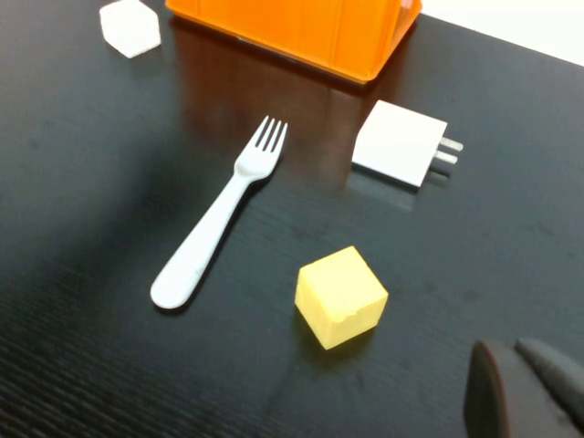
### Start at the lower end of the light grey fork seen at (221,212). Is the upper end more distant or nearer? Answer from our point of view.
More distant

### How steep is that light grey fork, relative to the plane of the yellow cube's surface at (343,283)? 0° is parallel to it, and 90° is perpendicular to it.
4 degrees

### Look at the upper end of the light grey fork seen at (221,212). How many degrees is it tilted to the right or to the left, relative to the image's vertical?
To the right by 34 degrees

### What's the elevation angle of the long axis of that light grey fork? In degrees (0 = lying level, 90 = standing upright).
2 degrees

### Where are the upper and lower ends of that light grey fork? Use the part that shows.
(283,121) and (157,305)

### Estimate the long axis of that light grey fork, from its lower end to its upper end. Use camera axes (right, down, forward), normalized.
x=0.38, y=-0.68, z=0.62

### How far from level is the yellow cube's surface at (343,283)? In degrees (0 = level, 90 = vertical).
3 degrees

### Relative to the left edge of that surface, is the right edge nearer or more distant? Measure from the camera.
More distant

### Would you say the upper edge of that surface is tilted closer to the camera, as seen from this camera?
Nope

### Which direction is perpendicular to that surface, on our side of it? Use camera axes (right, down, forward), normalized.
x=0.07, y=-0.59, z=-0.80

